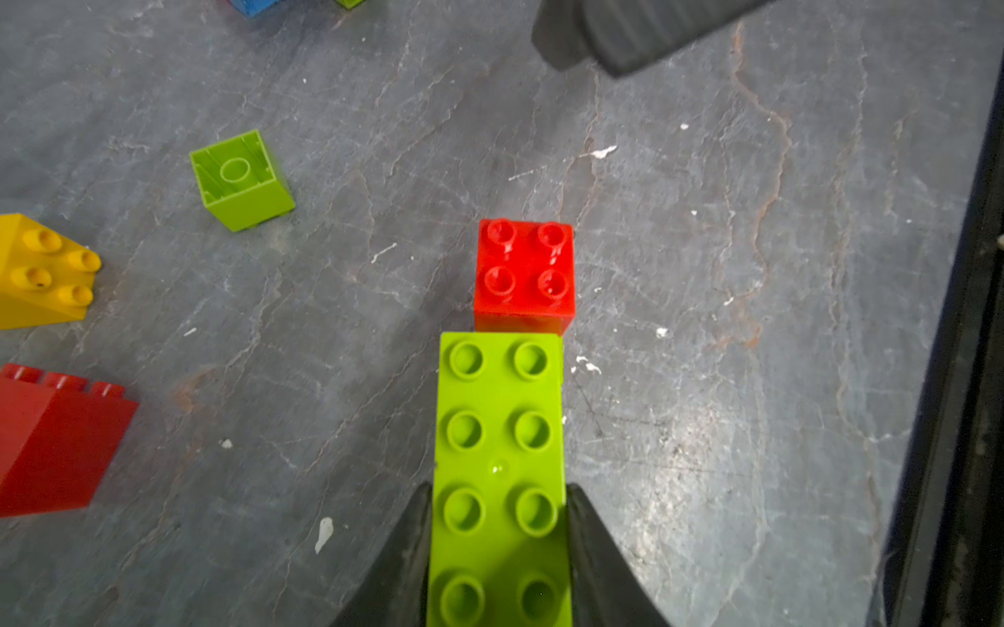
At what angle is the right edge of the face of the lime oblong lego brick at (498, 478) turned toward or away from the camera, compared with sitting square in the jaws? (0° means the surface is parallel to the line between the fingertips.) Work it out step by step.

Normal (right, down, forward): [0.04, -0.33, -0.94]
Line between the fingertips: [1.00, 0.00, 0.01]
Result: 2° away

